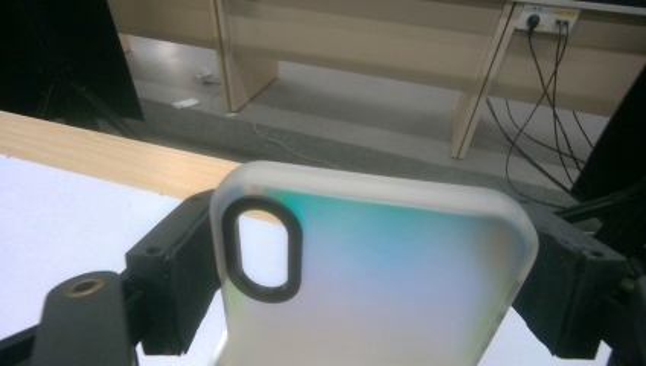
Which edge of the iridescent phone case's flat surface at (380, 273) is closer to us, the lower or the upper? upper
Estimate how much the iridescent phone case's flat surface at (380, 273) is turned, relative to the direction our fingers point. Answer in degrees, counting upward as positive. -8
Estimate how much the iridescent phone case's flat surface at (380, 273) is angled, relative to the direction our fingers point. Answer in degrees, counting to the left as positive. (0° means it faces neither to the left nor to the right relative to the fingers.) 6
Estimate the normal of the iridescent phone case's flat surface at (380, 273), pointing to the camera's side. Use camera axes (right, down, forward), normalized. [-0.10, 0.44, -0.89]
